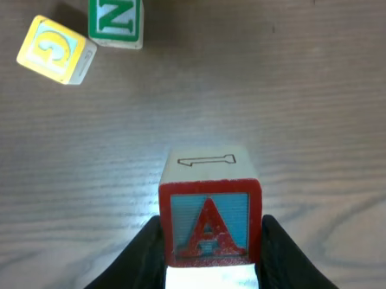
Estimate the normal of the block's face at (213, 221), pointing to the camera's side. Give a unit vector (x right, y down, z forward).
x=-0.02, y=0.25, z=-0.97

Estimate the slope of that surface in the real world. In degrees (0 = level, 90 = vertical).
8 deg

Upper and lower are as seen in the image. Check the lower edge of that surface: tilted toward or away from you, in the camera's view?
Away from me

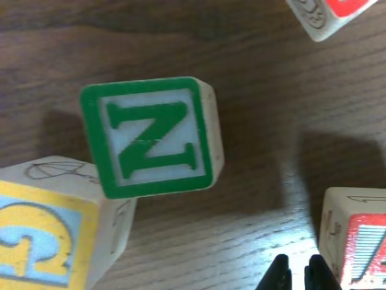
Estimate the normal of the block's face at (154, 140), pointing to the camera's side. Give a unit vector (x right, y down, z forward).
x=-0.17, y=0.12, z=-0.98

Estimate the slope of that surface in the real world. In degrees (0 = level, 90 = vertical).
1 deg

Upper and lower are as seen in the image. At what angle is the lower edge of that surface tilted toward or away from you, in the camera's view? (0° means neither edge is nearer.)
6 deg away from me

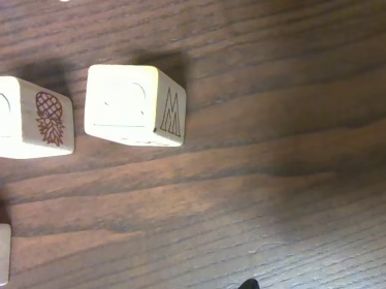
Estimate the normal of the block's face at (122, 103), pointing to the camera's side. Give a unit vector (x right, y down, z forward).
x=-0.35, y=-0.14, z=-0.93

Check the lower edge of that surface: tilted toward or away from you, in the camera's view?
Toward me

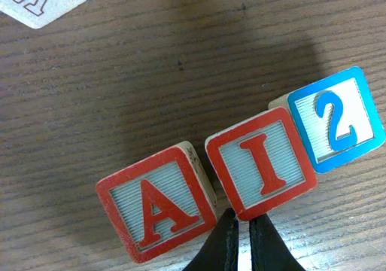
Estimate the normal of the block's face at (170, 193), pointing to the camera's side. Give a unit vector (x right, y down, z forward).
x=-0.09, y=0.03, z=-1.00

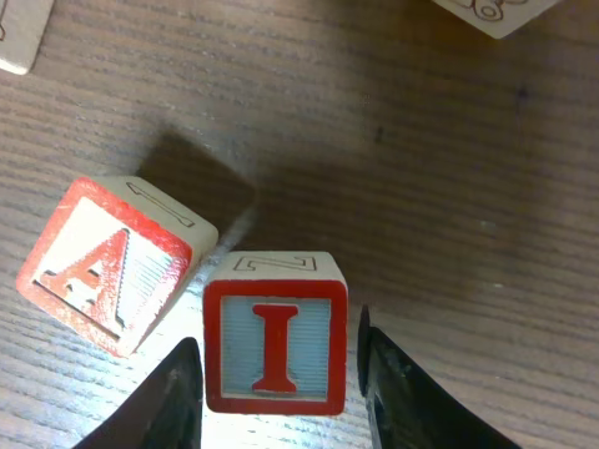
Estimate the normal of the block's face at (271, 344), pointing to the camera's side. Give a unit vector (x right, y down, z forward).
x=0.03, y=0.09, z=-1.00

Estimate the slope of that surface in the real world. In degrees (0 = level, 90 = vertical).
1 deg

